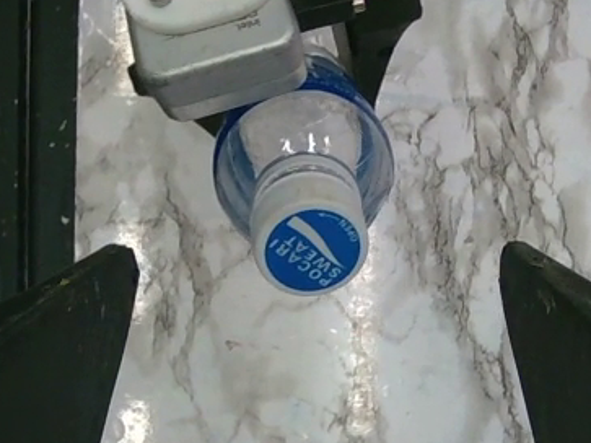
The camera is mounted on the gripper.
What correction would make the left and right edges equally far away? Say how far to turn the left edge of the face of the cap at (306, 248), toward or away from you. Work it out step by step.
Normal (right, down, forward): [0.05, 0.51, -0.86]
Result: Turn it away from me by 5°.

